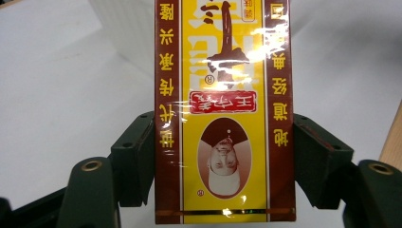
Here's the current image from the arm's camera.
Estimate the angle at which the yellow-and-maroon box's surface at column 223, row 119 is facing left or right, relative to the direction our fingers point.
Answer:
1° right
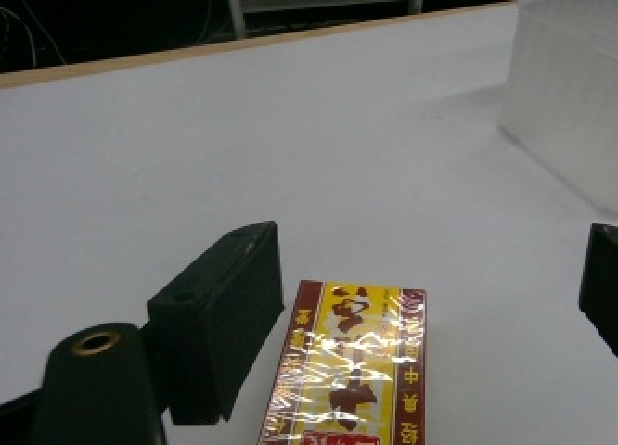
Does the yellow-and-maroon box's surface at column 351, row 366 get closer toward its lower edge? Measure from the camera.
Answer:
yes
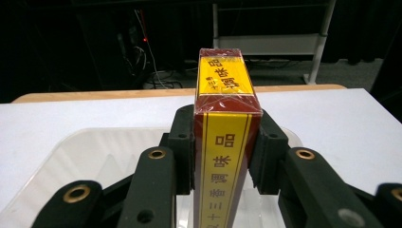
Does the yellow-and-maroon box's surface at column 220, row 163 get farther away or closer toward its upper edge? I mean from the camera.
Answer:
closer
